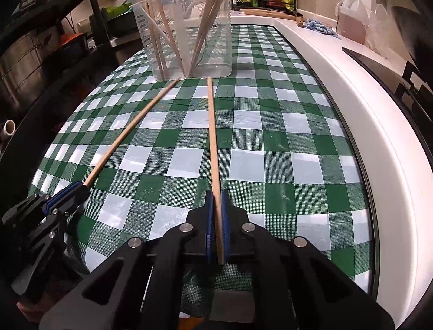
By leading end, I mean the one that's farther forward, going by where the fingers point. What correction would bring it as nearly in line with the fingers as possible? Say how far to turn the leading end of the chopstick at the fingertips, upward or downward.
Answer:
turn it down by 37 degrees
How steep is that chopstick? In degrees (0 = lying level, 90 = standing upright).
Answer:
1 degree
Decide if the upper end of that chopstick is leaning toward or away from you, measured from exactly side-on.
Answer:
away
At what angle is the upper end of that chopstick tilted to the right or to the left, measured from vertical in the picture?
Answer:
left by 4 degrees
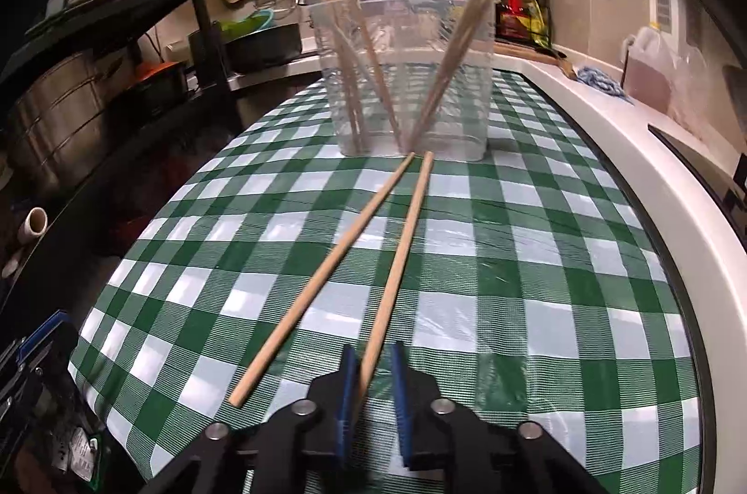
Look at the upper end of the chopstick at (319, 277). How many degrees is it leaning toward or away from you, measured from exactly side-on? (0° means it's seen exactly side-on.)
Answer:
away by 37 degrees
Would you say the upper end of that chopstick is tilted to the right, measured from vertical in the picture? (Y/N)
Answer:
Y
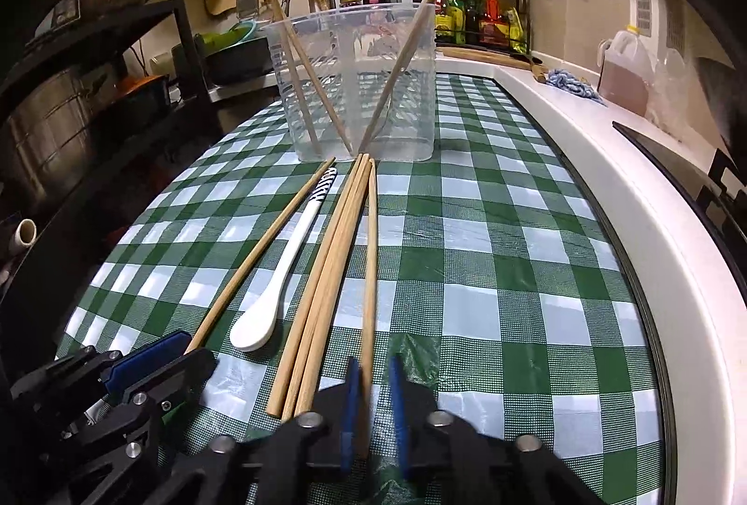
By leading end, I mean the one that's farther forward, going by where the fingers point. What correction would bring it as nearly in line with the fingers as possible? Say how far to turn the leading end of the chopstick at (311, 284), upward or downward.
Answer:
turn it down by 39 degrees
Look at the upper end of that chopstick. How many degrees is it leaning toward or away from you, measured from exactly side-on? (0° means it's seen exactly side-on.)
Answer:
away by 46 degrees
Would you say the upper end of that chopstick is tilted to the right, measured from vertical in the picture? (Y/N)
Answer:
Y
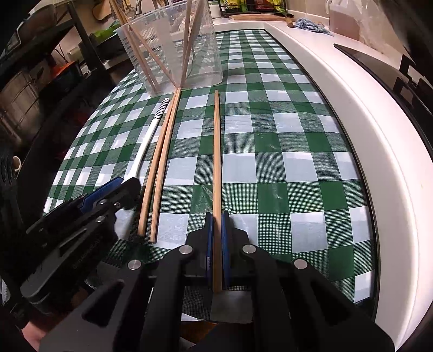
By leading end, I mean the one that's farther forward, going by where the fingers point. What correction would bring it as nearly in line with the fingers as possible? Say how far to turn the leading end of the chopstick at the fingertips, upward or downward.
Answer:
turn it down by 43 degrees
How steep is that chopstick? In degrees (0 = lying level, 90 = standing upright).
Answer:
1 degree
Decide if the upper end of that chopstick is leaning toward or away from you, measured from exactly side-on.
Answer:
away
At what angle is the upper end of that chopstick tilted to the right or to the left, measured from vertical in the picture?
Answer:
0 degrees
